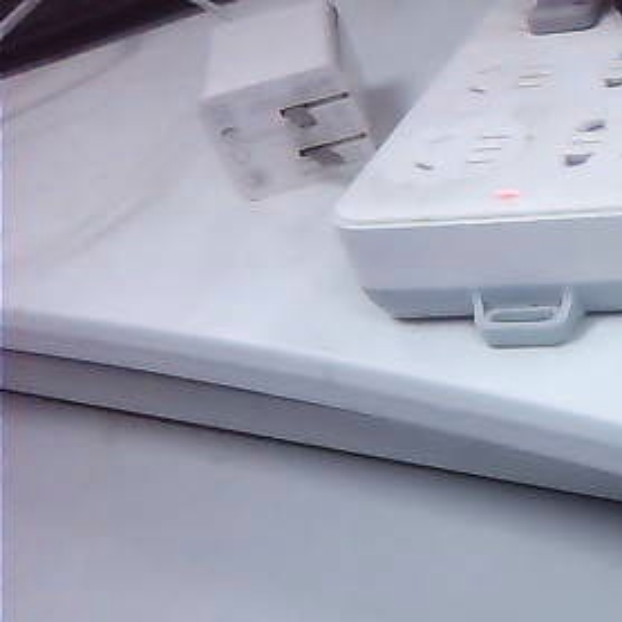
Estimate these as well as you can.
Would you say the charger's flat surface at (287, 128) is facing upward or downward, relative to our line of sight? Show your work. Normal (right, down, forward): x=-0.08, y=0.48, z=-0.87
Result: Down
